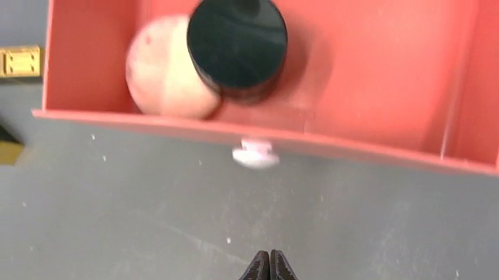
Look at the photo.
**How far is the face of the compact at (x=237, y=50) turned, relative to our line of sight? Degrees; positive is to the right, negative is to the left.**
-5

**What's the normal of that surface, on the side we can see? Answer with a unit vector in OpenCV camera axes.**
x=-0.06, y=-0.07, z=-1.00

